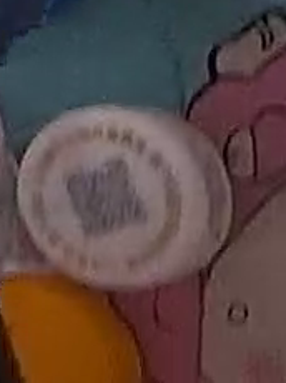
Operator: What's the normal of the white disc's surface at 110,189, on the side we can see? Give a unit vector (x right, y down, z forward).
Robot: (-0.35, 0.03, -0.94)
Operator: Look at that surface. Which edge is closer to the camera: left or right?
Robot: Right.
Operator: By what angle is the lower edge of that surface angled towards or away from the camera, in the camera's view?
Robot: Away by 2°.
